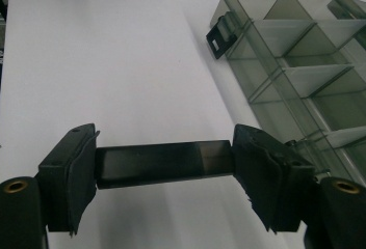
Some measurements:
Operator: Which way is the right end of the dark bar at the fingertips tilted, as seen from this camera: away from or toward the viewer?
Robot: Away
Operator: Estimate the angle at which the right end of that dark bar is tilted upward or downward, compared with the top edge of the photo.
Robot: 4° up
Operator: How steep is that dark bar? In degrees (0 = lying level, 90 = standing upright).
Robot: 8°
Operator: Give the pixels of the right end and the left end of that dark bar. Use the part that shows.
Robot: [232, 158] and [96, 168]
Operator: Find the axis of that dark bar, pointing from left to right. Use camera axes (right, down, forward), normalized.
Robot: [0.97, -0.06, 0.24]
